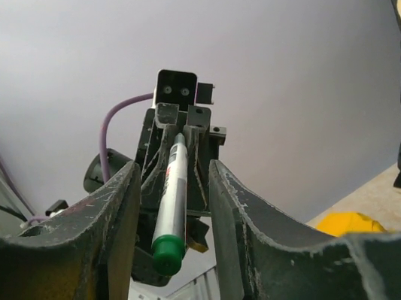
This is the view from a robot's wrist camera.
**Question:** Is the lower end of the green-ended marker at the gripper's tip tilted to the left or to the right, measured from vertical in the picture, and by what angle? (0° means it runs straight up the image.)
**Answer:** left by 6°

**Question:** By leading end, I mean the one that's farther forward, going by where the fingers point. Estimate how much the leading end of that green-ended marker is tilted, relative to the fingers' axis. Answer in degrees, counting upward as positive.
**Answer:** -34

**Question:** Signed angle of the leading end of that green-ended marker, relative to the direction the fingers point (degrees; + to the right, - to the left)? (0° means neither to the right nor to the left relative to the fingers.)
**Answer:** 2

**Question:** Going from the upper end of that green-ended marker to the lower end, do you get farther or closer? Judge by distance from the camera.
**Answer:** closer

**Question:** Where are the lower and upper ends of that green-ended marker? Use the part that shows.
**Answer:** (166, 275) and (180, 134)

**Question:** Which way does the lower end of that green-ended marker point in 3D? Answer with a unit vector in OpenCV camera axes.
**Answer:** (0.03, 0.35, -0.93)

